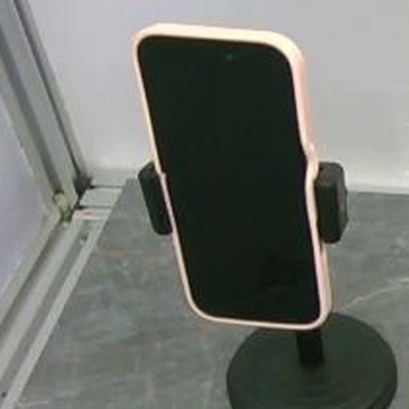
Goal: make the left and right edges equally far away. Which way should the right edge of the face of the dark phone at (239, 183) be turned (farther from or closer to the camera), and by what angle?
turn it 27 deg farther from the camera

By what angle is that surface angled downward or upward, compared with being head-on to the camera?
26 deg down

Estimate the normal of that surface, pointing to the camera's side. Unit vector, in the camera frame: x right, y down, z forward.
x=-0.45, y=0.43, z=-0.79

